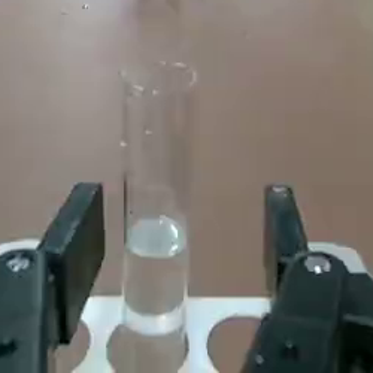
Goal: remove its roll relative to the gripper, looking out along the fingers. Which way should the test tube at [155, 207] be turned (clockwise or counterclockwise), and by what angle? turn it 3 degrees counterclockwise
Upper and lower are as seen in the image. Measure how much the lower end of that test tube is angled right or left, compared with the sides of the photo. 0 degrees
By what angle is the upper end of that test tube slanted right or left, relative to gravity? 0 degrees
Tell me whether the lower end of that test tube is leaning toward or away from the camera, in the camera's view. away
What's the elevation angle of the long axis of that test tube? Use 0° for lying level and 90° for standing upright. 90 degrees
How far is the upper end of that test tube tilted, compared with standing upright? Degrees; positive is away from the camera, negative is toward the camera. 0
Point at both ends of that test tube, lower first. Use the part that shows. [156, 372] and [154, 63]
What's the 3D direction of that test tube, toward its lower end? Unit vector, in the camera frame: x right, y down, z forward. x=-0.01, y=0.80, z=0.60
